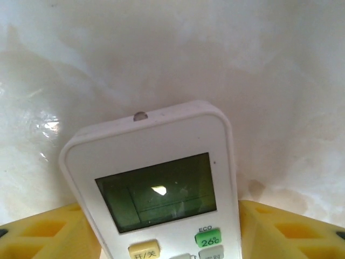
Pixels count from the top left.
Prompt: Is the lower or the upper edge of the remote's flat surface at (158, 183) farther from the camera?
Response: Lower.

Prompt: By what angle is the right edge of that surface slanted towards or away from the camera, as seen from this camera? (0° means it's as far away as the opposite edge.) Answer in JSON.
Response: {"direction": "away", "degrees": 4}

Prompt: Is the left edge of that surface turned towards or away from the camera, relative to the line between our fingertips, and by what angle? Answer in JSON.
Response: {"direction": "towards", "degrees": 6}

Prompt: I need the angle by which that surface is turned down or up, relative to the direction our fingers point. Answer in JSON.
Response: {"direction": "up", "degrees": 4}

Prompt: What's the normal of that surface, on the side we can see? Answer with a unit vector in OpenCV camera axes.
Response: x=0.12, y=0.37, z=-0.92

